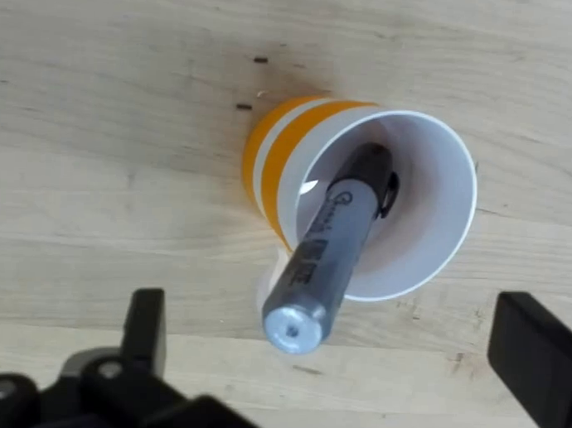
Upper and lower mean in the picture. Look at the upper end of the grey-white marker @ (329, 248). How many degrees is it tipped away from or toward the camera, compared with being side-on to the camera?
60 deg away
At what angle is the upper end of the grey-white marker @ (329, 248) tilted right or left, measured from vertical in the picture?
28 deg right
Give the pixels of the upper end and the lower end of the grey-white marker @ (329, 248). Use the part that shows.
(384, 146) and (277, 347)
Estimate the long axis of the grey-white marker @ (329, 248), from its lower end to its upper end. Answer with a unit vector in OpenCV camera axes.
(0.31, -0.43, 0.85)
